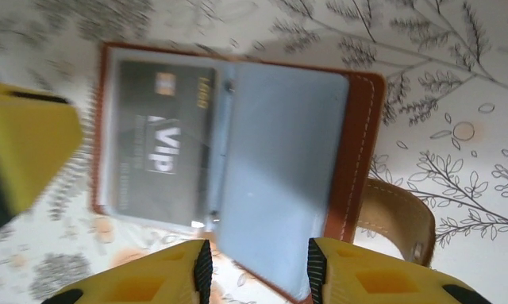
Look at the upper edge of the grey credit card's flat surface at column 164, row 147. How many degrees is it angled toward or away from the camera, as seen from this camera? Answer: 10 degrees toward the camera
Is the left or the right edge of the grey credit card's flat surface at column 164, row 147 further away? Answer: the left edge
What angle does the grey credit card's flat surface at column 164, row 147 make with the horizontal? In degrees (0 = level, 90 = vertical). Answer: 2 degrees
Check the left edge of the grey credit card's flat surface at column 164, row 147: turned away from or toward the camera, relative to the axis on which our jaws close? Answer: away from the camera
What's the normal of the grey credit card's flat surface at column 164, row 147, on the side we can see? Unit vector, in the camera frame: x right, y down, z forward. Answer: [-0.21, 0.17, -0.96]
